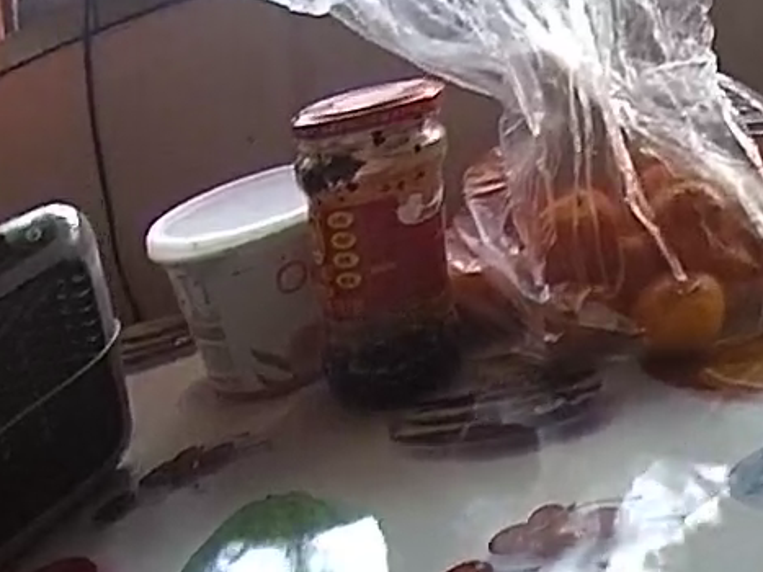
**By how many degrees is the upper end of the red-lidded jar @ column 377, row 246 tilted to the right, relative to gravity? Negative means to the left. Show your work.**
Ends: upper column 364, row 88; lower column 400, row 404
Axis, lower to upper (right, down, forward): [-0.18, -0.92, -0.34]
Up: [-0.20, -0.92, -0.34]
Result: 1

